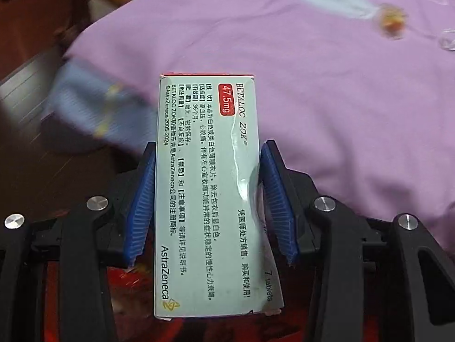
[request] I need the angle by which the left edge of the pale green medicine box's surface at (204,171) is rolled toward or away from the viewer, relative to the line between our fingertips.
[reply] 3 deg toward
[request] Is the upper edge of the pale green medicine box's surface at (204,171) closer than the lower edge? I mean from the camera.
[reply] no
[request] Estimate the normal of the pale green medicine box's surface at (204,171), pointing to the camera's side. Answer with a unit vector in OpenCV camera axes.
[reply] [0.12, -0.23, -0.96]
